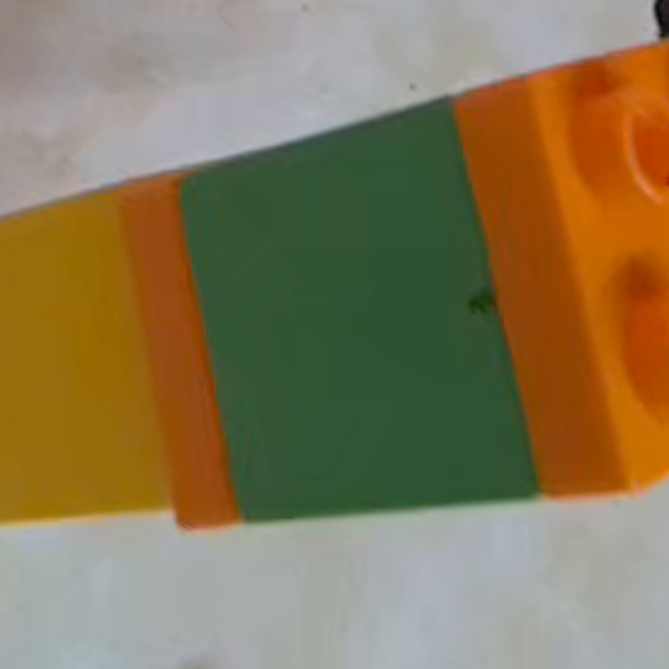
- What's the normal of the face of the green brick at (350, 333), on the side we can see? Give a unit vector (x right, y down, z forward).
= [-0.70, 0.19, -0.69]
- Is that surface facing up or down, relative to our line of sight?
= Down.
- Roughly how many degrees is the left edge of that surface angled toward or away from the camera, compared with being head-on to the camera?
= Away from the camera by 45 degrees.
